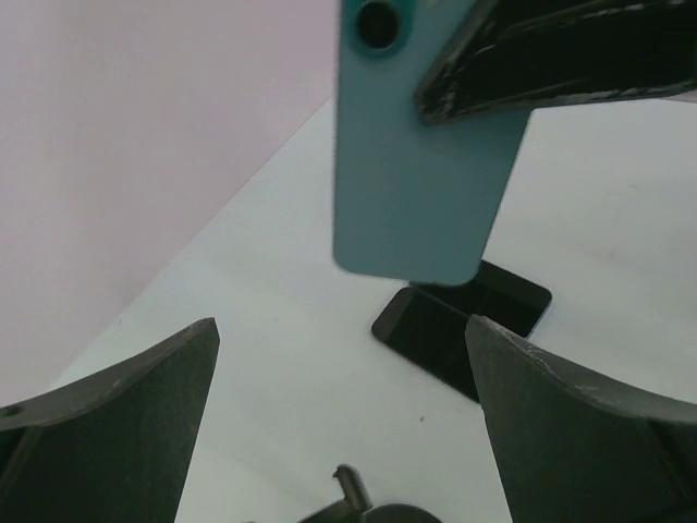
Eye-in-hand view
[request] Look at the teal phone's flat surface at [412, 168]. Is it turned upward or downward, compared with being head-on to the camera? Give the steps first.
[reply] Normal (right, down, forward): [-0.20, 0.67, -0.71]
Result: down
